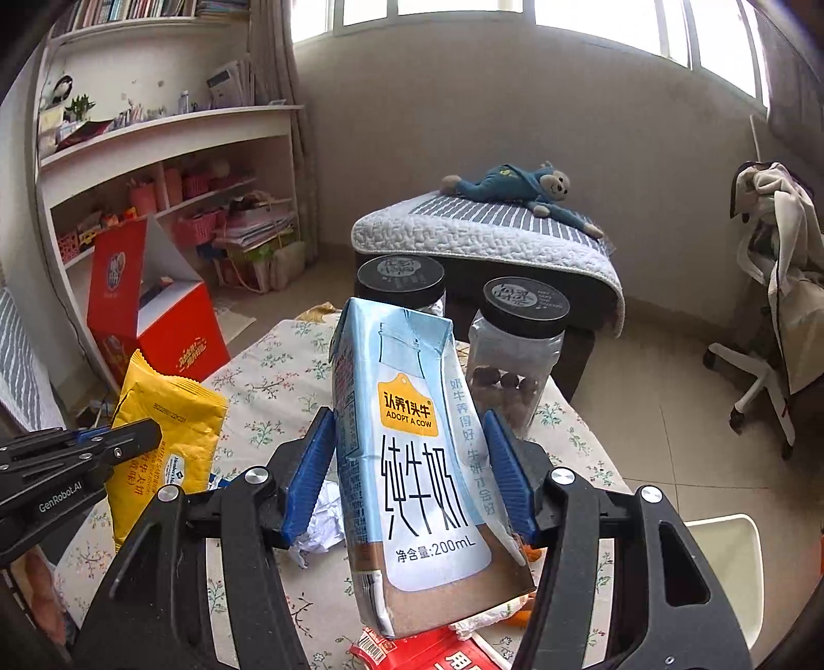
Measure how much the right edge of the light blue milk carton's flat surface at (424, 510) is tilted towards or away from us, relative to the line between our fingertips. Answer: Away by 25°
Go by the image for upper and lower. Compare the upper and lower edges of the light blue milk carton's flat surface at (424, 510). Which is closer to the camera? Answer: Lower
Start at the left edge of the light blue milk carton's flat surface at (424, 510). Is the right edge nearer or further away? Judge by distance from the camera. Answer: Further away
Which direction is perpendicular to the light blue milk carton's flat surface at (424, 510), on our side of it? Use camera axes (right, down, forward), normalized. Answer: (0.42, -0.66, -0.62)
